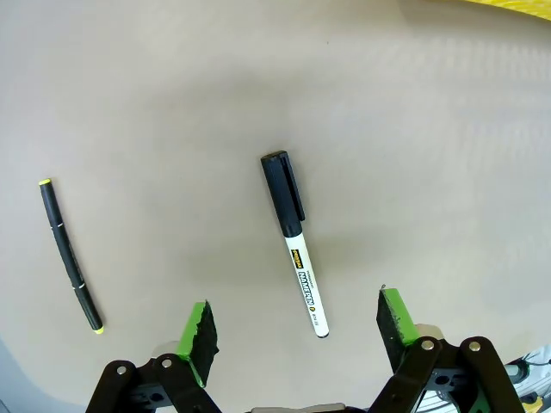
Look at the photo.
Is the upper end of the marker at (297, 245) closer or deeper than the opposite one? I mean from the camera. closer
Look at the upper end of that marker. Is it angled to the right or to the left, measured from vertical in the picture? left
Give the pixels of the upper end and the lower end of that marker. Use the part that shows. (273, 152) and (321, 337)
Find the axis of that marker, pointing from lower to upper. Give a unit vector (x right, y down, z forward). x=-0.25, y=-0.90, z=-0.35
